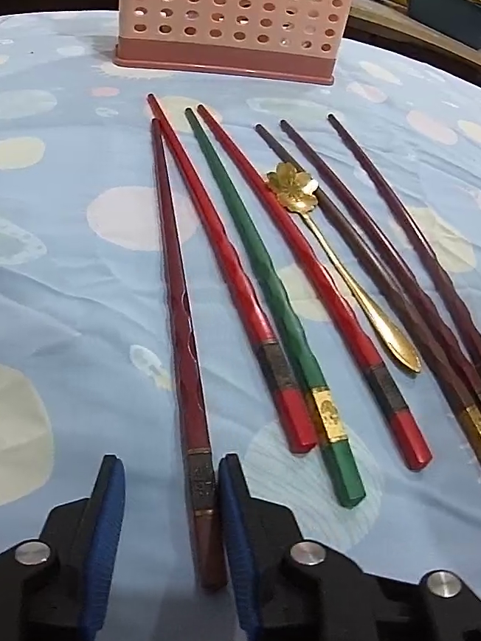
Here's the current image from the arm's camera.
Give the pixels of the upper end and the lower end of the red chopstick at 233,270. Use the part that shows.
149,94 and 306,452
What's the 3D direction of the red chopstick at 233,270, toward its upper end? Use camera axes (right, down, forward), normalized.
(-0.31, -0.78, 0.55)
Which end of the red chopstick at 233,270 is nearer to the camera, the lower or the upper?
Lower.
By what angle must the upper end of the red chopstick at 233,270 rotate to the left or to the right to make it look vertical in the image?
Turn it 24° right.
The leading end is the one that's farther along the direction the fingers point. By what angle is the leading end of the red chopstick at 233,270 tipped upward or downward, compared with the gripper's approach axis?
41° up.
